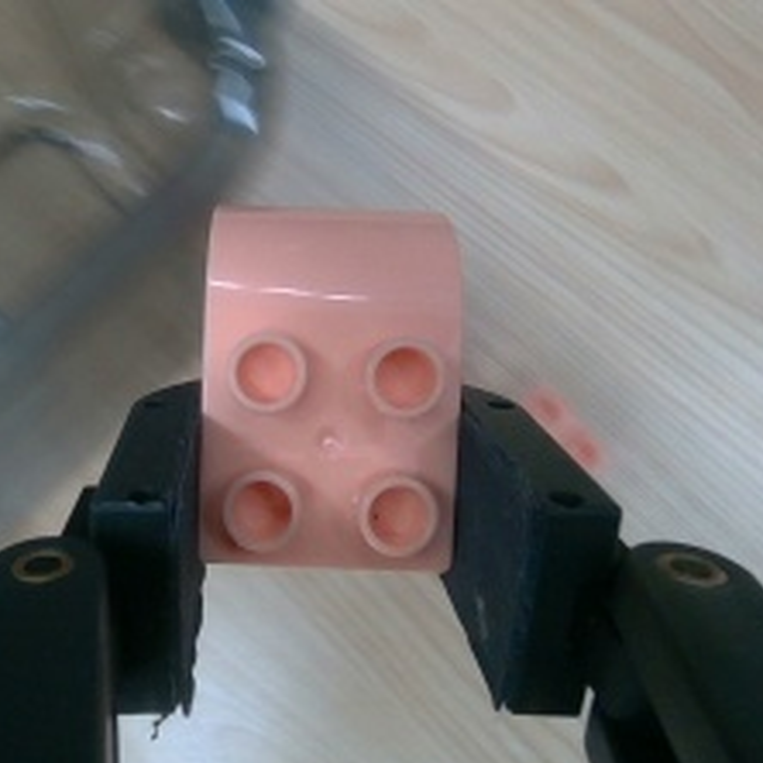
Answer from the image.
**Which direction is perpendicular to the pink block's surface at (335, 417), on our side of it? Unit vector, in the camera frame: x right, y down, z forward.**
x=0.13, y=0.03, z=-0.99

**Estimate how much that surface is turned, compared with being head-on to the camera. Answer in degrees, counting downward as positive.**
4

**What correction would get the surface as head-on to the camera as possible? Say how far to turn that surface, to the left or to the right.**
Turn it 4° left

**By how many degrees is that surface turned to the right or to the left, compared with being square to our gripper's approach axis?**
3° left

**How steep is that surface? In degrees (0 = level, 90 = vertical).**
14°

